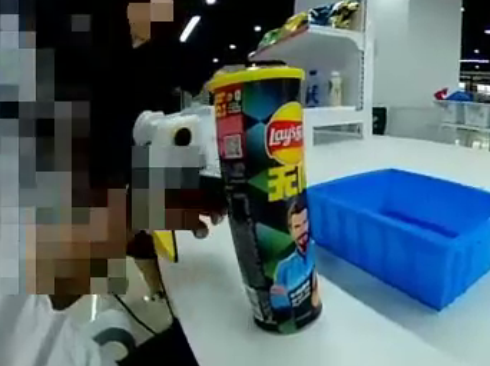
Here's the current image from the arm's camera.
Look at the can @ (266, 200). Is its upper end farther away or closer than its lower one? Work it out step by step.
Ends: upper (256, 67); lower (293, 331)
Axis, lower to upper (right, down, forward): x=-0.16, y=-0.96, z=-0.22
Result: Closer.
